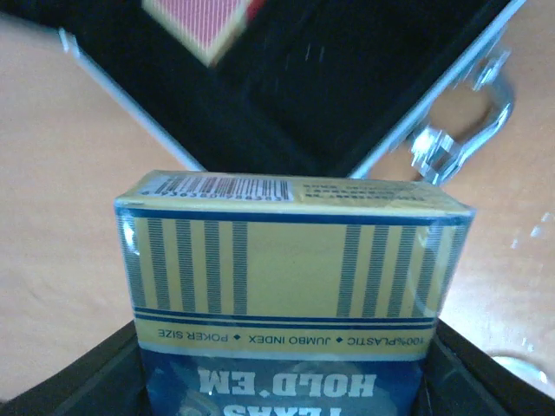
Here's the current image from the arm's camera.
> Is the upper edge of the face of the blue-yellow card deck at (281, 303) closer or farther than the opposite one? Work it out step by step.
Normal (right, down, forward): (0.02, 0.32, -0.95)
Result: Closer.
